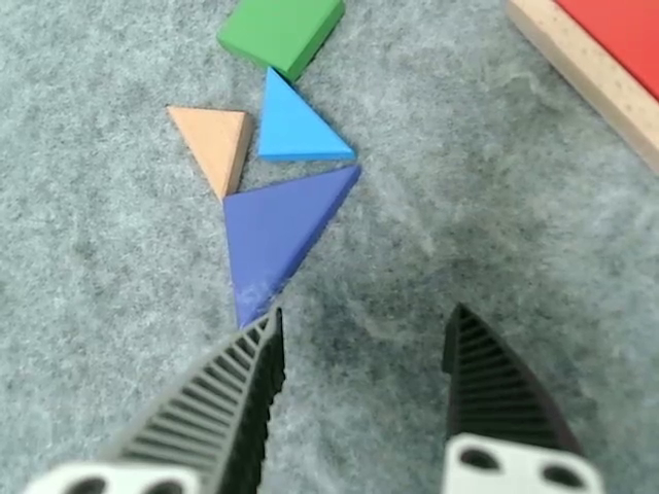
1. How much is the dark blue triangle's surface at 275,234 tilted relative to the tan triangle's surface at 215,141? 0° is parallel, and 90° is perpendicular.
7 degrees
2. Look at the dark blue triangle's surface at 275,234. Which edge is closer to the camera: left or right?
the right edge
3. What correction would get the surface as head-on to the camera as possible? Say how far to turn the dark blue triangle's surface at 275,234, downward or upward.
turn it downward by 15 degrees
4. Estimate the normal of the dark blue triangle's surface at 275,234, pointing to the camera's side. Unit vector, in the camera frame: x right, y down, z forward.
x=-0.21, y=-0.22, z=-0.95
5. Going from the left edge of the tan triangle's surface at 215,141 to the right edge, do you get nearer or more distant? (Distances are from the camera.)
nearer
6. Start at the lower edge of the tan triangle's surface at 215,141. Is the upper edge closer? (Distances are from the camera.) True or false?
false
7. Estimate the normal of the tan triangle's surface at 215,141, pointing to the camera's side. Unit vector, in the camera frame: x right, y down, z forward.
x=-0.31, y=-0.16, z=-0.94
